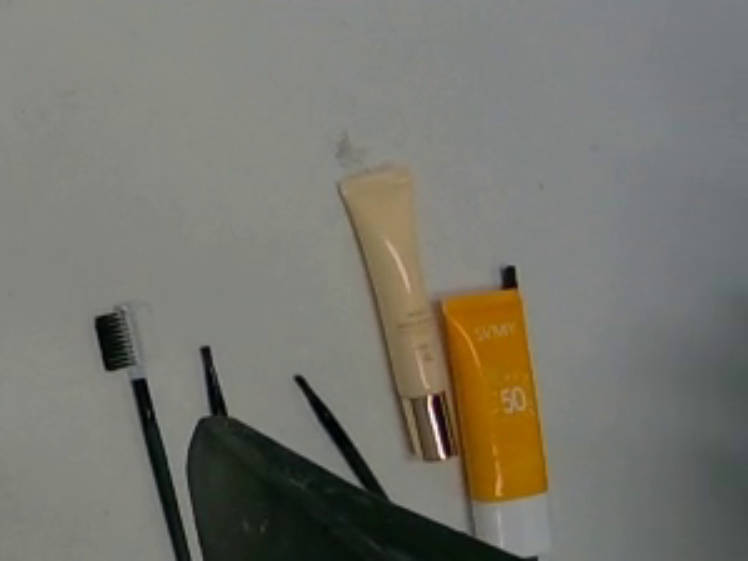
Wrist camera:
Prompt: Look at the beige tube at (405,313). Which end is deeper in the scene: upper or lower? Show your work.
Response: Ends: upper (372,170); lower (437,460)
Axis, lower to upper (right, down, forward): (-0.21, -0.97, -0.12)
Result: the lower end

